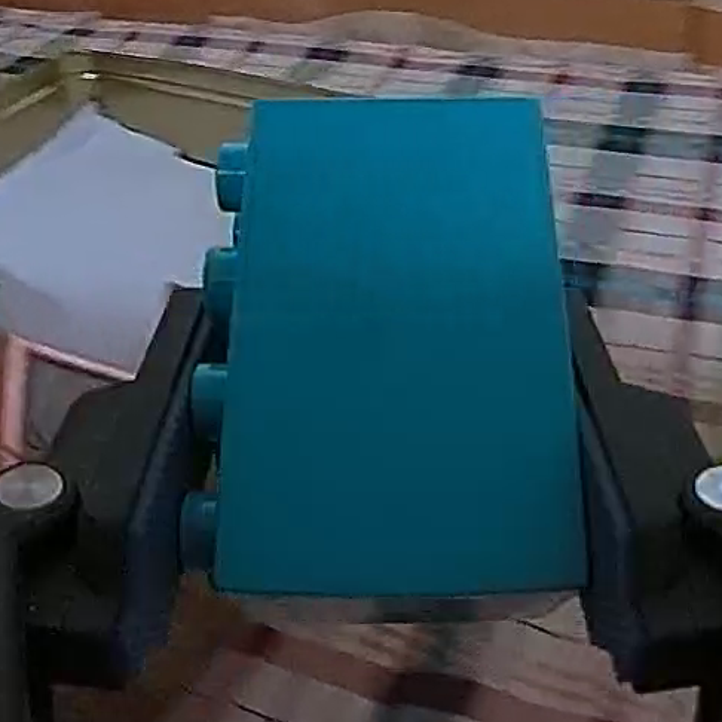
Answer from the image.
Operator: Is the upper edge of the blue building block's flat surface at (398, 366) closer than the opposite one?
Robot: no
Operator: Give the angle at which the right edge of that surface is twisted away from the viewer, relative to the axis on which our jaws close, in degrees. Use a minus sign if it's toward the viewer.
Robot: -1
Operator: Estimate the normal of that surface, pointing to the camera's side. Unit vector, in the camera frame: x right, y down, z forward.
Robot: (-0.02, -0.40, -0.92)
